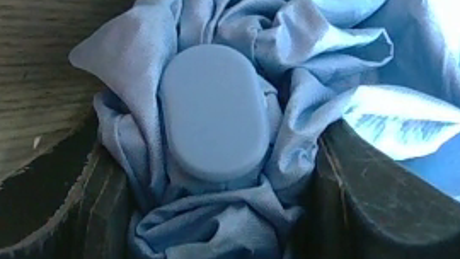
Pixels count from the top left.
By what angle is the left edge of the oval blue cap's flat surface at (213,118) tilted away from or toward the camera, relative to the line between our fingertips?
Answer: 0°.
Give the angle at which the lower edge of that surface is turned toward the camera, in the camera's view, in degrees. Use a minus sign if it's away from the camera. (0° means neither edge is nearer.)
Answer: 23
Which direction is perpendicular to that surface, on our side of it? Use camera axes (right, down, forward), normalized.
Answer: [0.01, -0.37, -0.93]
